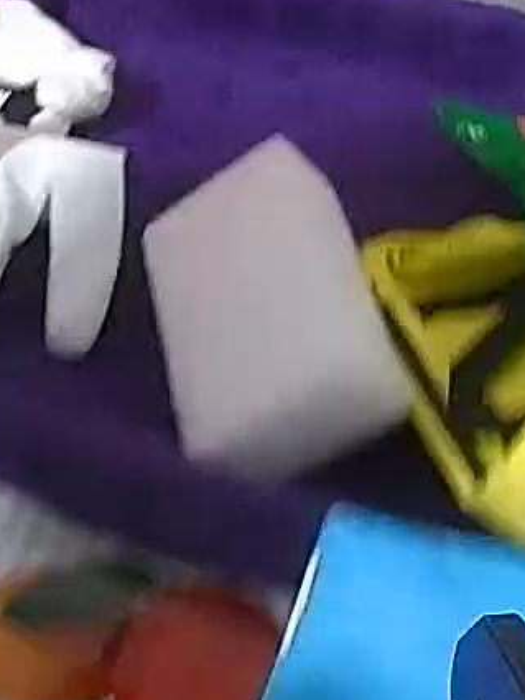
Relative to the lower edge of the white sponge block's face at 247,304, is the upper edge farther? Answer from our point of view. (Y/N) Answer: Y
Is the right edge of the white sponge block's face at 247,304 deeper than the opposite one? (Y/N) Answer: N
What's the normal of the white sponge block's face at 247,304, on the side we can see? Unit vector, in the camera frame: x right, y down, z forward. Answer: x=-0.57, y=-0.39, z=-0.72
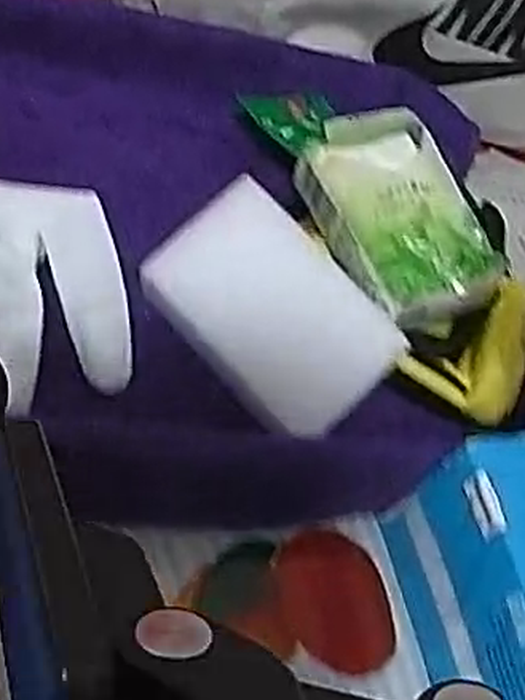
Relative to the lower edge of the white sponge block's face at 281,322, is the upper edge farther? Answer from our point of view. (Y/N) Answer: Y
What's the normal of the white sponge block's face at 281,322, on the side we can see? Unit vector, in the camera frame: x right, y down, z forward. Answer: x=0.08, y=-0.22, z=-0.97
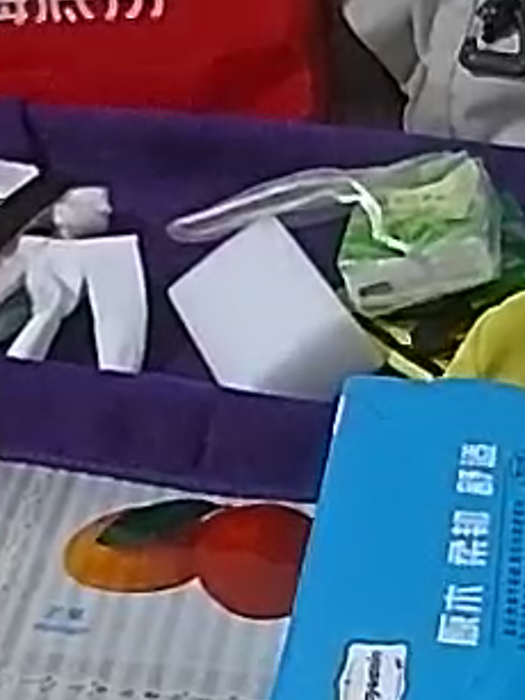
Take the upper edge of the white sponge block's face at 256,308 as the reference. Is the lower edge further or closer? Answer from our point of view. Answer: Closer
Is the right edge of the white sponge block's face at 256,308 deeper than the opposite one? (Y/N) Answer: N
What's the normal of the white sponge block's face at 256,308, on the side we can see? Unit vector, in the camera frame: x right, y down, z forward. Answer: x=-0.56, y=-0.56, z=-0.61
